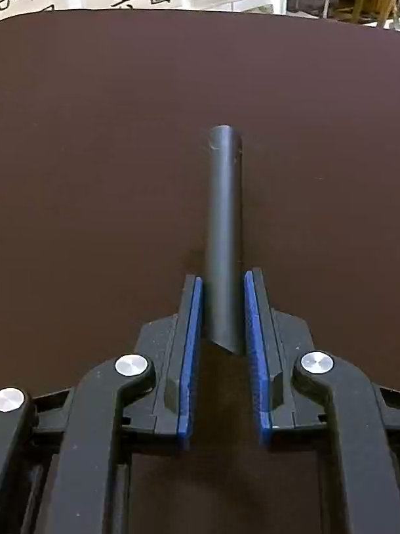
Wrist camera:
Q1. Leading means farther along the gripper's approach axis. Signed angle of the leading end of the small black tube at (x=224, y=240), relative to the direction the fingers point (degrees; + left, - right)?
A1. -2

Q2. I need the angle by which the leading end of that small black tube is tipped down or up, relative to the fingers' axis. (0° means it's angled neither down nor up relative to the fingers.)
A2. 36° up

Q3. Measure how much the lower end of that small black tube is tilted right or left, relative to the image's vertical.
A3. 2° left

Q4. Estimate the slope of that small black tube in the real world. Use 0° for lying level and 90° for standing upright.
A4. 5°

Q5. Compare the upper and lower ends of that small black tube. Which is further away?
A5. upper

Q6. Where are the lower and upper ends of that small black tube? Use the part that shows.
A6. (x=220, y=354) and (x=228, y=125)

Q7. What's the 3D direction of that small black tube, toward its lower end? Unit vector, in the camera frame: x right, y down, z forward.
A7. [-0.06, 0.88, -0.47]

